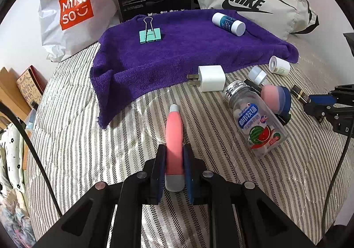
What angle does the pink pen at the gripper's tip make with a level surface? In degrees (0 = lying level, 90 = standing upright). 2°
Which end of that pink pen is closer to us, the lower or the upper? lower
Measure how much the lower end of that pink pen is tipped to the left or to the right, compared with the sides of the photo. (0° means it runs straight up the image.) 1° right
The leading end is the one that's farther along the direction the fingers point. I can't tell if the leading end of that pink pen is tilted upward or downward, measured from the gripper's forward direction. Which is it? up
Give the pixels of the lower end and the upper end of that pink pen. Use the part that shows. (174,192) and (173,104)
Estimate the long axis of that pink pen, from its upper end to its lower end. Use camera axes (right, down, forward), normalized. [0.02, 0.87, -0.50]
